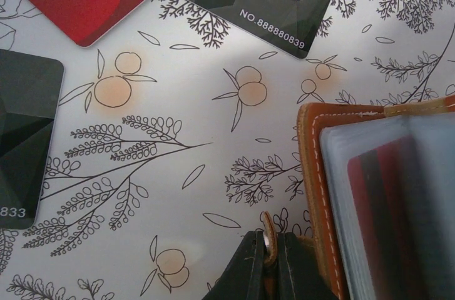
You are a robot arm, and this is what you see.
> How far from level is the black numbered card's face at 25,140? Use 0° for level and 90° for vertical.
1°.
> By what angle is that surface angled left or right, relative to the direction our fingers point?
Right by 16°.
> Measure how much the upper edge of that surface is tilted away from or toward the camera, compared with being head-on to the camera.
Away by 5°.
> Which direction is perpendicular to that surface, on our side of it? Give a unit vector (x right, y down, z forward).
[0.08, -0.05, -1.00]
